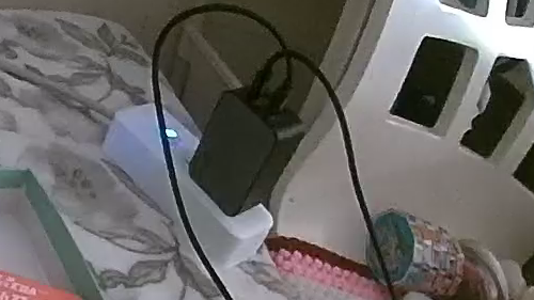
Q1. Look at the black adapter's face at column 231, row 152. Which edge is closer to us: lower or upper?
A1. Upper

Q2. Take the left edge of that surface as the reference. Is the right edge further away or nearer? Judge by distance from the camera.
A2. Nearer

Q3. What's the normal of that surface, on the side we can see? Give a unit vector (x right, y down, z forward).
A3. x=-0.50, y=0.24, z=-0.83

